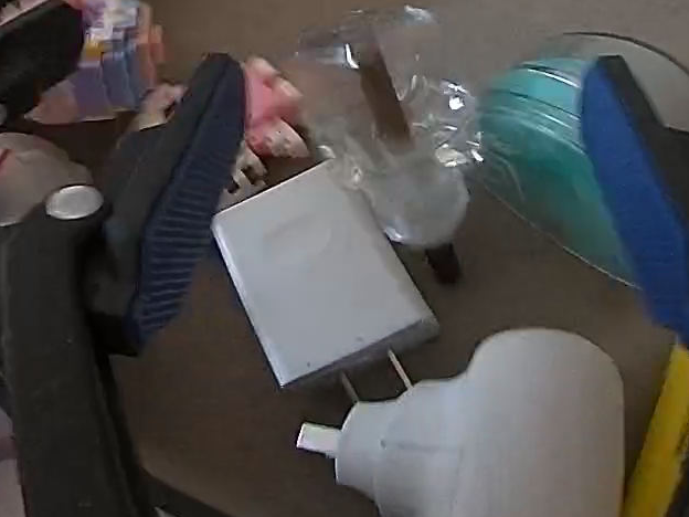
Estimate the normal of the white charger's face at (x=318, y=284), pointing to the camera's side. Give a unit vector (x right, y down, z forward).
[-0.22, -0.28, -0.93]
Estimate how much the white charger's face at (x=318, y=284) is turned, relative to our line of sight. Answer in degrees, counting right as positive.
-15
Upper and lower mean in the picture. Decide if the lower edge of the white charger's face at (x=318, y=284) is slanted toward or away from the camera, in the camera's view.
Toward the camera.
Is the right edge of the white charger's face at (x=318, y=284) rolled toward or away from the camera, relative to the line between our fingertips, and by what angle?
Toward the camera by 9°.
